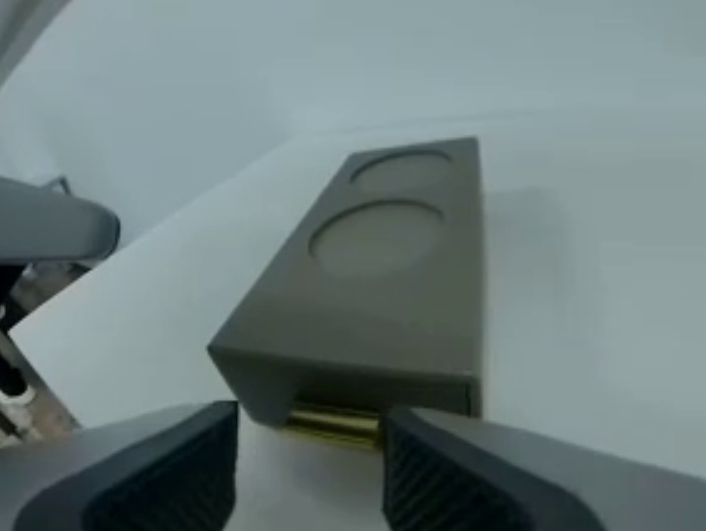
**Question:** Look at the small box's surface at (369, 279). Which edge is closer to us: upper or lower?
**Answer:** the lower edge

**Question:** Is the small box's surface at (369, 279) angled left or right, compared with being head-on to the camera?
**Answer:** left

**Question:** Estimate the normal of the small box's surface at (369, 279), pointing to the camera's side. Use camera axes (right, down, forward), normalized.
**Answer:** (-0.23, -0.80, -0.56)

